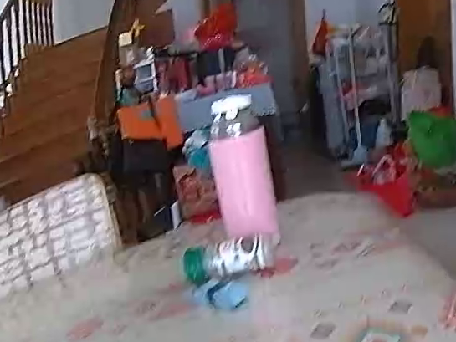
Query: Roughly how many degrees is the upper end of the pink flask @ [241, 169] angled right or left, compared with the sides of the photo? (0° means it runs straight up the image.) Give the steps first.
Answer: Ends: upper [232, 95]; lower [255, 242]
Result: 9 degrees left
